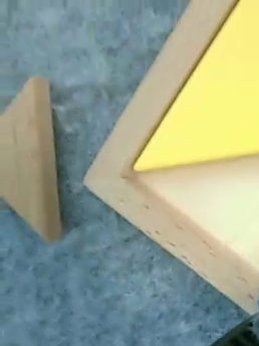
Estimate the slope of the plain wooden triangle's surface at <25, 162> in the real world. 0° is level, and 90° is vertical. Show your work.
Normal (right, down, forward): (-0.47, 0.00, -0.88)
Up: (-0.54, 0.07, -0.84)
Result: 6°

